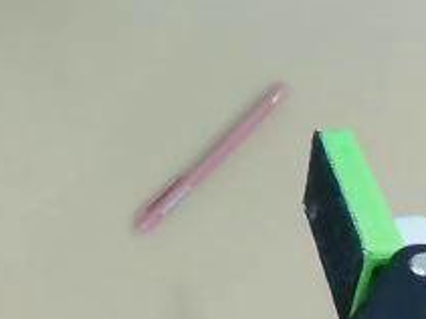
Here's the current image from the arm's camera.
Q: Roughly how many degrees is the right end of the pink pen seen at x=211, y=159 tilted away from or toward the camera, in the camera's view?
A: away by 8°
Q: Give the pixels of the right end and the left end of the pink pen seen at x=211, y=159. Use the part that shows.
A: x=285, y=87 and x=136, y=229
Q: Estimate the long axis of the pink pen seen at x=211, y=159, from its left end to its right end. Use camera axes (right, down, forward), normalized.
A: x=0.72, y=-0.68, z=0.13
